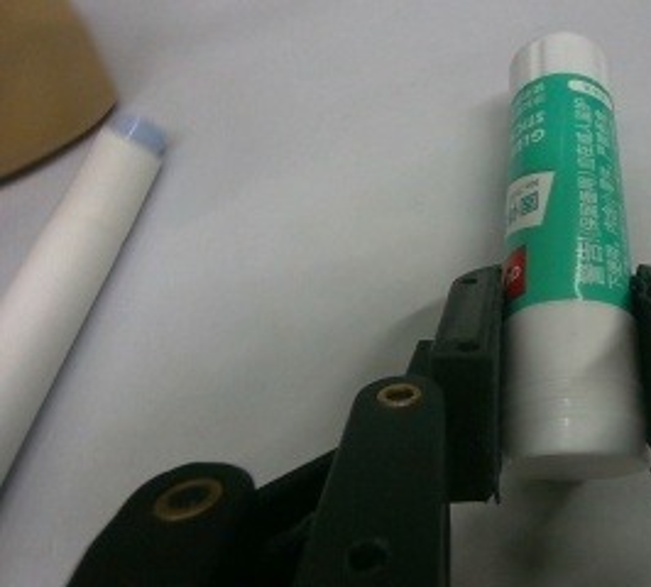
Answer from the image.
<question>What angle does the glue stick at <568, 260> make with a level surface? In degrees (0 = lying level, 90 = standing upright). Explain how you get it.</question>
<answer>Ends: lower <582, 478>; upper <553, 33>
Axis, upper to lower (right, down, forward): [-0.13, 0.90, -0.41]
Up: [-0.22, -0.44, -0.87]
Result: 1°</answer>
